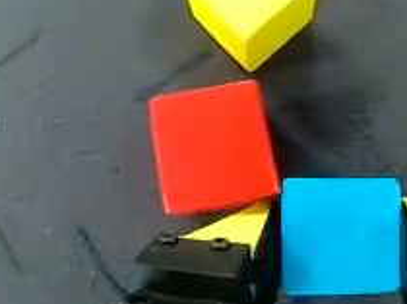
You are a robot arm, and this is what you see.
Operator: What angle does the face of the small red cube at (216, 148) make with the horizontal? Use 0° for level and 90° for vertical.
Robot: 4°.
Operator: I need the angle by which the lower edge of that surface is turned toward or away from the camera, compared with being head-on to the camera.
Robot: Toward by 6°.
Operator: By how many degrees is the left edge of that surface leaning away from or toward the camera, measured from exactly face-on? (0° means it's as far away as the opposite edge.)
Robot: Away by 11°.
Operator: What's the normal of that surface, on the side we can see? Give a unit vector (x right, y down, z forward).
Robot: (-0.22, -0.10, -0.97)
